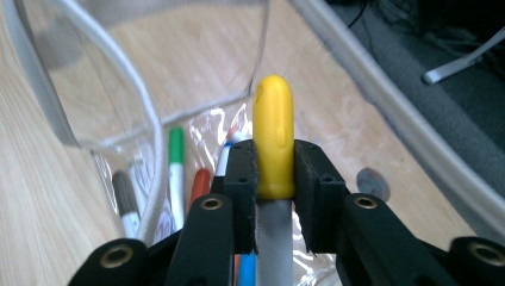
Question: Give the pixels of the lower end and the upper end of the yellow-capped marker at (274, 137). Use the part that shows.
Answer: (274, 198) and (274, 75)

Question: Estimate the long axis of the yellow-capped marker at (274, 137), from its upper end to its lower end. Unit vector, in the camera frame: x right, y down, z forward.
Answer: [-0.02, 0.97, -0.25]

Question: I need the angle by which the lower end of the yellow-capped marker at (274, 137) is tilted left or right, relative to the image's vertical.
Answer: 0 deg

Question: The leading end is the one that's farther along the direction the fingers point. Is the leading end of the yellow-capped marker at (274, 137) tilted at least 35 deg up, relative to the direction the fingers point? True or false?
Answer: true

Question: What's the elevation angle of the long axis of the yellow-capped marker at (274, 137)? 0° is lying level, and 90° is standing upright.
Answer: 10 deg

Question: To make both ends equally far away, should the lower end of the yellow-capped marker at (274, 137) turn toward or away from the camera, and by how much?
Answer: turn it away from the camera by 16 deg

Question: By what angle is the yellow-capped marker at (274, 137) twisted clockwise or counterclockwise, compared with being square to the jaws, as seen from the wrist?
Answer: clockwise by 1 deg

